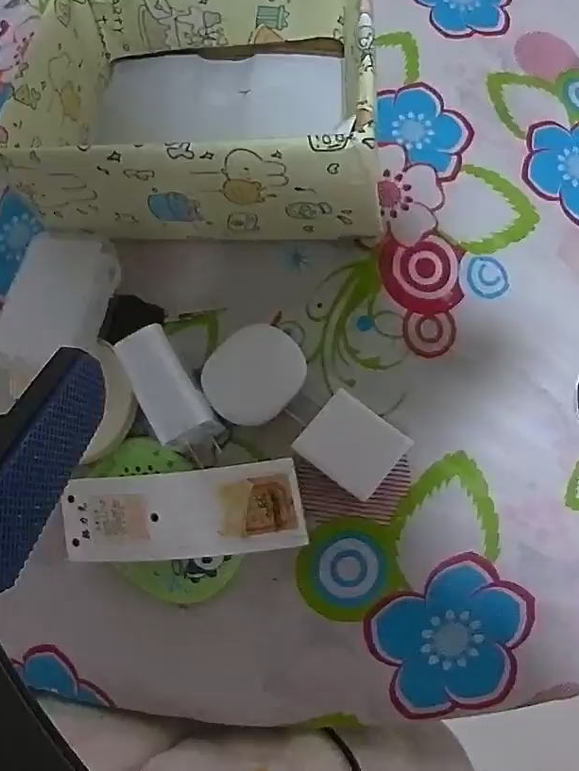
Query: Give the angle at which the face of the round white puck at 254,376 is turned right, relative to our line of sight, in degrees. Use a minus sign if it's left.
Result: -9
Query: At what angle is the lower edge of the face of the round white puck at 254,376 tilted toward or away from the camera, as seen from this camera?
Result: Toward by 13°.
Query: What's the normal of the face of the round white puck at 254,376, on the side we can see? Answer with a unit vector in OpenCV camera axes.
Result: x=-0.09, y=-0.20, z=-0.97
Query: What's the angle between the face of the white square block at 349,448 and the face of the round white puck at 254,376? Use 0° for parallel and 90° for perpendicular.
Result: 1°.
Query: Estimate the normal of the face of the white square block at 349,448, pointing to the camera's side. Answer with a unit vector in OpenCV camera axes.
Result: x=-0.08, y=-0.19, z=-0.98
